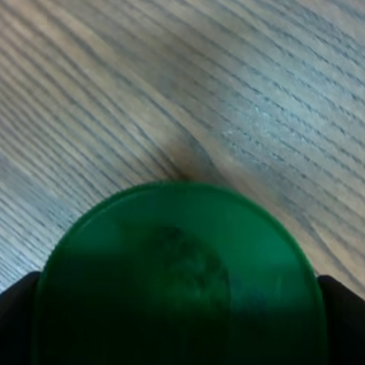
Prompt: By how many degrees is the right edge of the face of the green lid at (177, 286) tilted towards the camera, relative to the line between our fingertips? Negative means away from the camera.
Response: 1

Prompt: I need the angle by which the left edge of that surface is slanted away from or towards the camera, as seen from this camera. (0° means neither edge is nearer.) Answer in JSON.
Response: {"direction": "away", "degrees": 3}

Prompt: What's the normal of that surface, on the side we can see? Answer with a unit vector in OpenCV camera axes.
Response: (-0.05, -0.13, -0.99)

